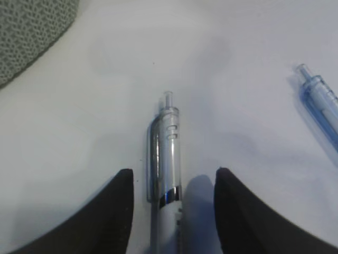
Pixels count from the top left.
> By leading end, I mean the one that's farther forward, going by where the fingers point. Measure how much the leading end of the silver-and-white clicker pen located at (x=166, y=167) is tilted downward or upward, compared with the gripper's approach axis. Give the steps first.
Ends: upper (x=163, y=91); lower (x=169, y=253)
Axis, lower to upper (right, down, forward): [-0.04, -0.89, 0.45]
Fingers: [0.01, -0.39, 0.92]
Result: 40 degrees upward
